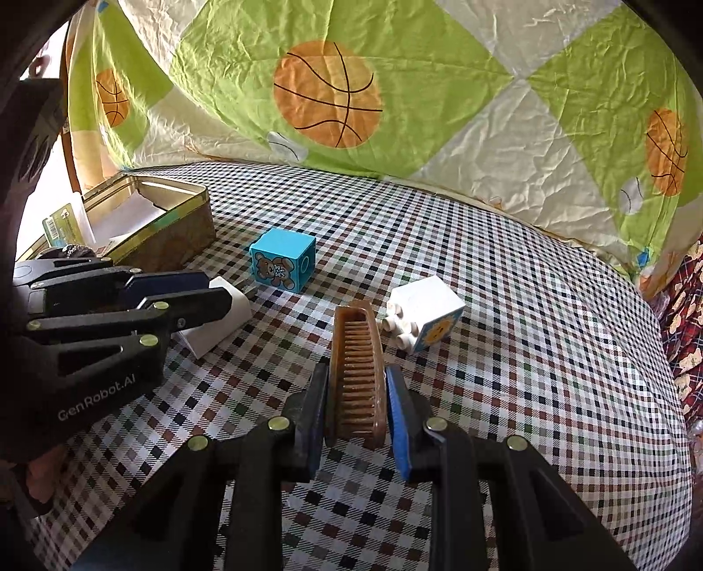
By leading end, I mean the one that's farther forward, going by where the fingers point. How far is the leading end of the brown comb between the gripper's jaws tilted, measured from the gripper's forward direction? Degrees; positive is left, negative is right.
0

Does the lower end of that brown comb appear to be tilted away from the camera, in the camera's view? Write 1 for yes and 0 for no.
0

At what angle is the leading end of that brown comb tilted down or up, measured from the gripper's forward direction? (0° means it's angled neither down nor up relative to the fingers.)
22° up.

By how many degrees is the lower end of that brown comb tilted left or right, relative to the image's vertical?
1° right.

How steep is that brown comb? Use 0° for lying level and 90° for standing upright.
9°.

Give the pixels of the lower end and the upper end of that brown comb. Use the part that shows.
(357, 449) and (355, 301)

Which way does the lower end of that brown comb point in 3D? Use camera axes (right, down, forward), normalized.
(0.00, 0.55, -0.84)

